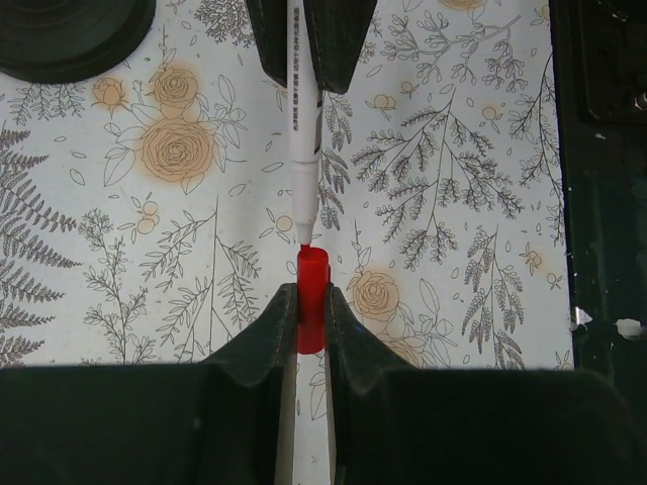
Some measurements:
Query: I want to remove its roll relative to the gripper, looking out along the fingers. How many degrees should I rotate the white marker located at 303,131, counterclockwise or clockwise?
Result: turn it clockwise by 1°
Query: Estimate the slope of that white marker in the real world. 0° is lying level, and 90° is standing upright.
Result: 44°
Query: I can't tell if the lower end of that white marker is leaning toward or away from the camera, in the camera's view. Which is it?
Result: away
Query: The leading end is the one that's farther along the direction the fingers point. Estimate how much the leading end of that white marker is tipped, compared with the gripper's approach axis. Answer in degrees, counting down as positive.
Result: -72
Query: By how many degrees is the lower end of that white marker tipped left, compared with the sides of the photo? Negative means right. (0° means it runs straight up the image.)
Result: -1
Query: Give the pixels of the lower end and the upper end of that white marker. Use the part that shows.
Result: 306,244 and 300,0
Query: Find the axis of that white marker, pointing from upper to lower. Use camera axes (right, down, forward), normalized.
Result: x=0.00, y=0.85, z=0.52
